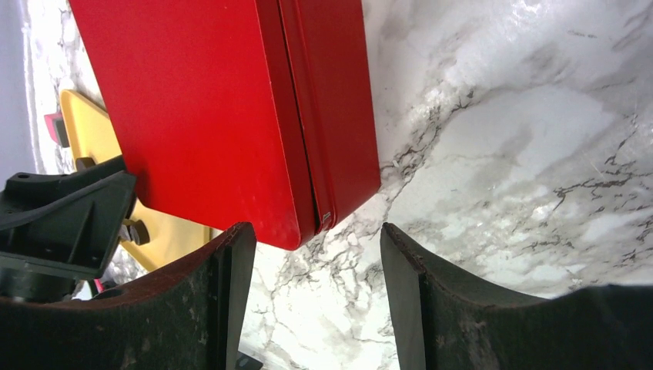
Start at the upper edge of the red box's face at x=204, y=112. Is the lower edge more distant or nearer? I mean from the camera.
more distant
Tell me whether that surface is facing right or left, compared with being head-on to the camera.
left
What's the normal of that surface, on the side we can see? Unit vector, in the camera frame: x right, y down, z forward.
x=-0.60, y=0.33, z=-0.73
